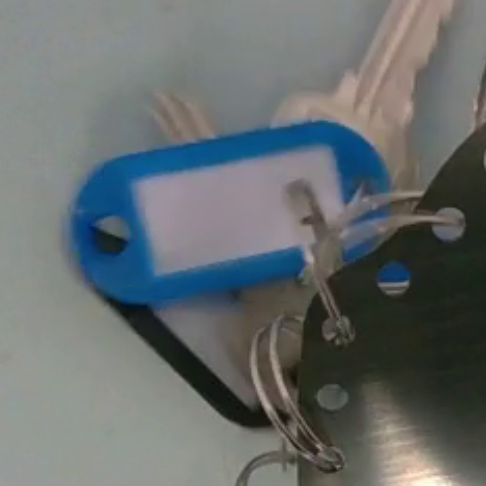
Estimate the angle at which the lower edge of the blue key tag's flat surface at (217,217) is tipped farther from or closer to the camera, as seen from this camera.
3 degrees farther from the camera.

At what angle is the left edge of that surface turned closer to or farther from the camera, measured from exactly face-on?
6 degrees farther from the camera.

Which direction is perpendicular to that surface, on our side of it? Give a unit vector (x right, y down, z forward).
x=-0.07, y=0.08, z=-0.99

